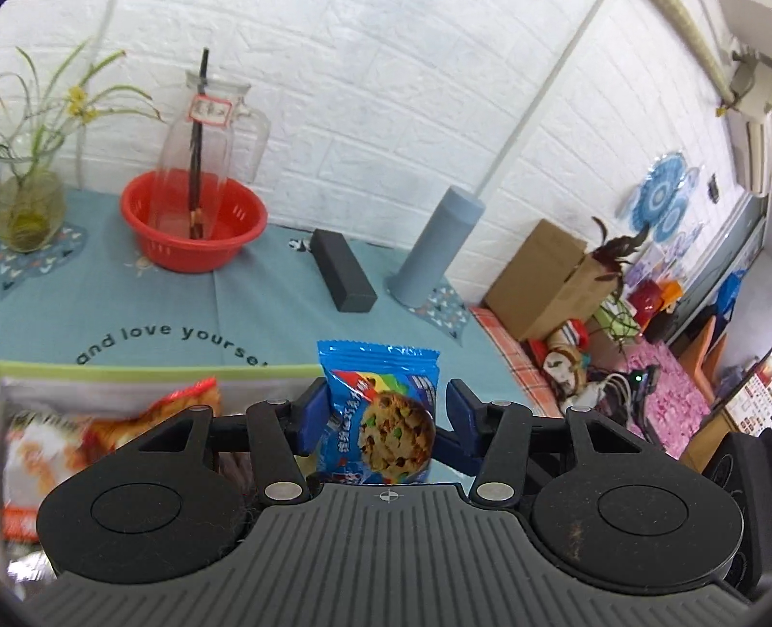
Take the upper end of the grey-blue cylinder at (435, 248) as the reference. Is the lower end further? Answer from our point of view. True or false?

true

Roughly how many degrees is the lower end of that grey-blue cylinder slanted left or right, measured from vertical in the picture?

left by 31°

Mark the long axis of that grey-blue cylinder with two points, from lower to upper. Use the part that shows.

(402, 303) and (468, 192)

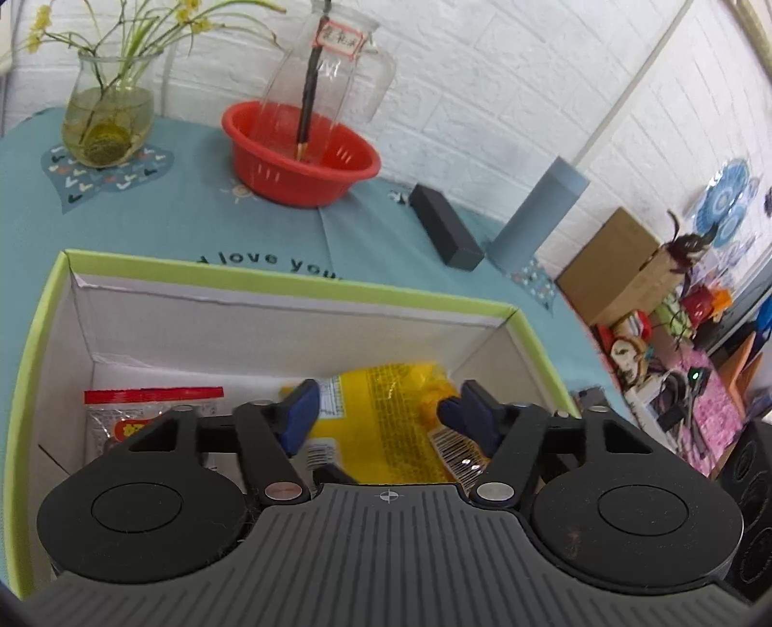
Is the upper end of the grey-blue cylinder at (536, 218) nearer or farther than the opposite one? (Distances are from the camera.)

nearer

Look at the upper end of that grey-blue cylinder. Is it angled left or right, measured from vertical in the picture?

right

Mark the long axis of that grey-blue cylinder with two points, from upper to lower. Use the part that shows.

(574, 168) and (497, 267)

